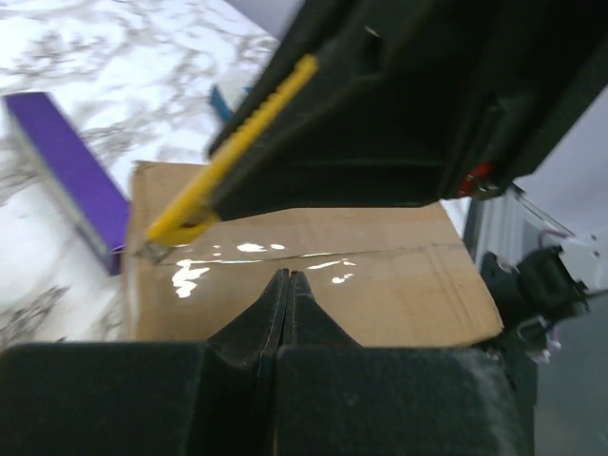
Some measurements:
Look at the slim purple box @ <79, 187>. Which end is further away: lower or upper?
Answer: The upper end.
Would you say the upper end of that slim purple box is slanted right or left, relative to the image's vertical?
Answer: Left.
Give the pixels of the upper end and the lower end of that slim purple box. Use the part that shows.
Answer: <18, 92> and <129, 266>
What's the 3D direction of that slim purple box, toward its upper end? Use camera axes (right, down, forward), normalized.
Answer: (-0.60, -0.78, 0.19)
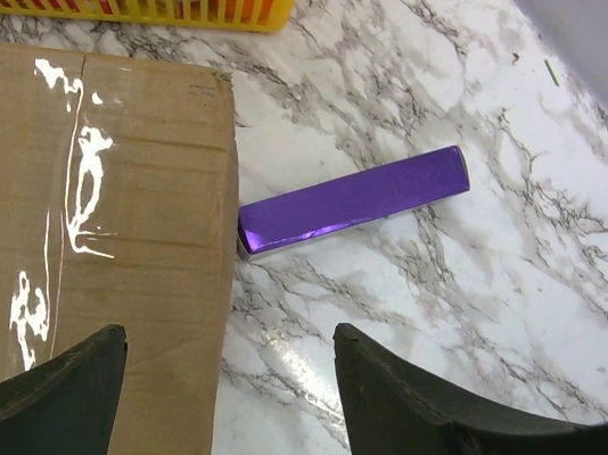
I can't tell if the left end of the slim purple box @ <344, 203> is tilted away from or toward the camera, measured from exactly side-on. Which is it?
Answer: Toward the camera.
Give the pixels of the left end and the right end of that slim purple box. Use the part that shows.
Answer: <236, 235> and <466, 166>
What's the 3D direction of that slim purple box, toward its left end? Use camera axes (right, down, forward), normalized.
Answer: (-0.93, 0.28, -0.23)
